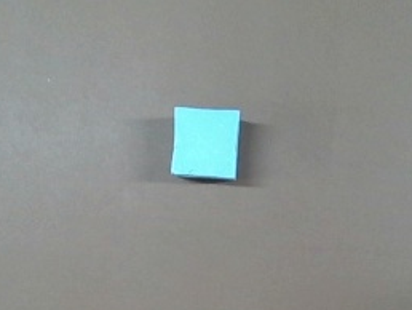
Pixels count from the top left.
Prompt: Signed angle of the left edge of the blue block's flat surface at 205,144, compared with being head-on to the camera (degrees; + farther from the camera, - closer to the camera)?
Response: 2

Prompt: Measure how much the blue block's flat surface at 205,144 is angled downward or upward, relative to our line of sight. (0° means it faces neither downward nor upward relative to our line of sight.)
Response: Up by 7°.

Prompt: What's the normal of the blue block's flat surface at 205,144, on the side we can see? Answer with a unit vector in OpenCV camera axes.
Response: x=-0.03, y=-0.10, z=-0.99

